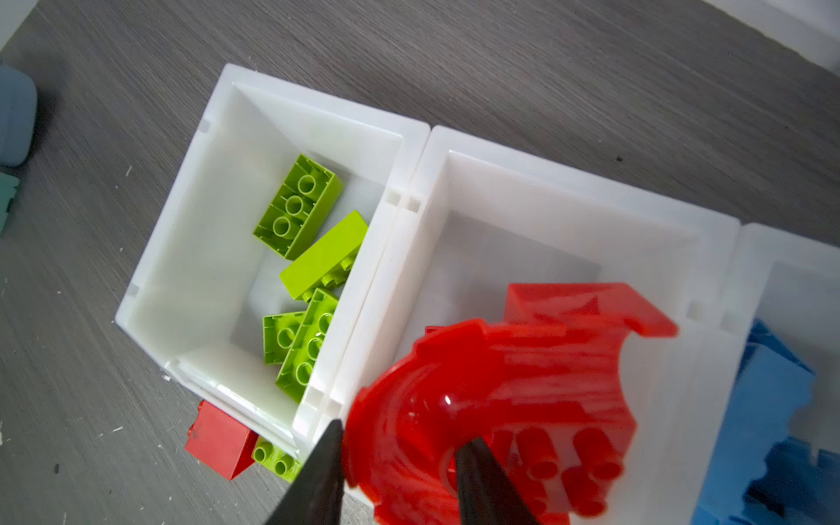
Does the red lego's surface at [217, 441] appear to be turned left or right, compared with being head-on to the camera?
Left
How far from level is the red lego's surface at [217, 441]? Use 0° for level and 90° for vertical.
1 degree
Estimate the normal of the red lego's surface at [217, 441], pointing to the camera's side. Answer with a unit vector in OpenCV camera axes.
x=-0.11, y=-0.14, z=-0.98
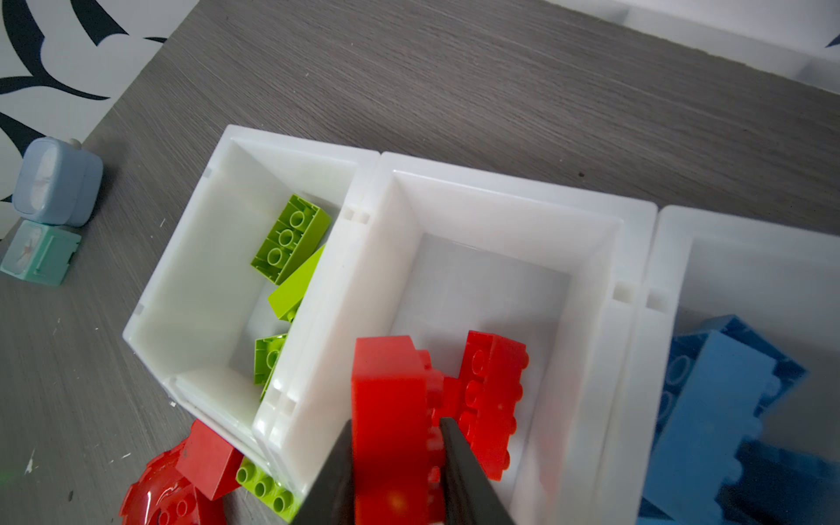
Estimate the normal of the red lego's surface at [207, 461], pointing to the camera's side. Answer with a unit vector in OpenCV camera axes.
x=-0.22, y=-0.28, z=-0.93
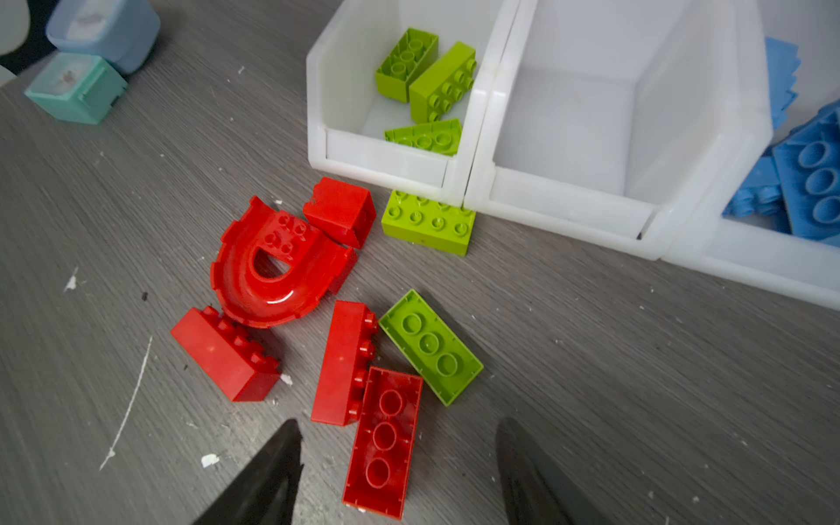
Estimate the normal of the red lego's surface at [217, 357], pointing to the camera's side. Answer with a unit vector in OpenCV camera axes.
x=-0.04, y=-0.38, z=-0.92
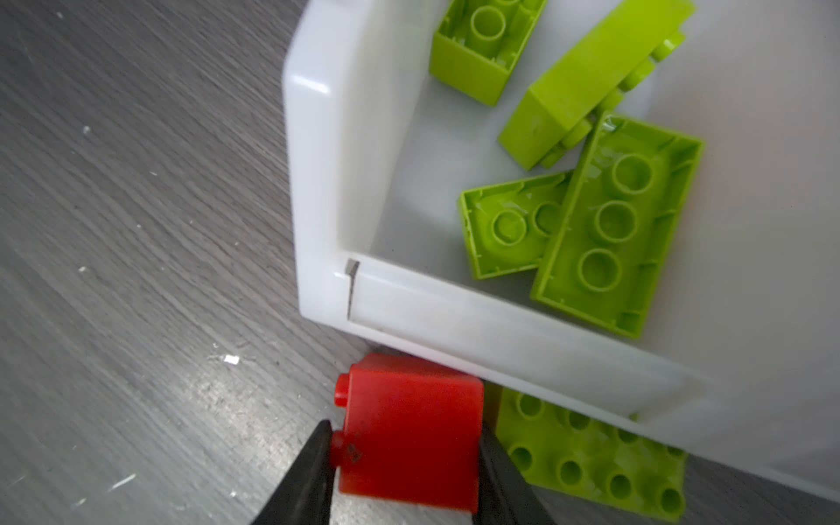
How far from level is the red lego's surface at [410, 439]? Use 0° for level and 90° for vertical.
2 degrees
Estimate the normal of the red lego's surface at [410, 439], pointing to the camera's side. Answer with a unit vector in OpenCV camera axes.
x=0.05, y=-0.16, z=-0.99
